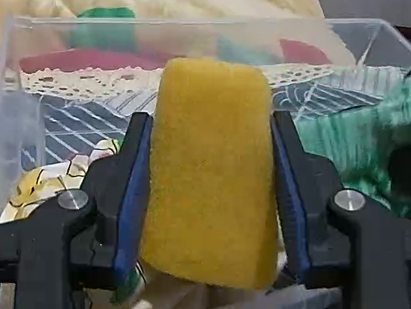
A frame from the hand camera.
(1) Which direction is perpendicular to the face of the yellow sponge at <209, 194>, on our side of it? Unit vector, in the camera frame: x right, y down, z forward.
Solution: (-0.09, -0.02, -1.00)
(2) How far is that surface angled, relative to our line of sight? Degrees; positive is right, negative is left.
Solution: -5
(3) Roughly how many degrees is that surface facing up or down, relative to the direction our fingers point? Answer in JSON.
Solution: {"direction": "up", "degrees": 35}
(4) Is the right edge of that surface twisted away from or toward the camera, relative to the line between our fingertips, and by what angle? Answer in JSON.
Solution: {"direction": "toward", "degrees": 5}
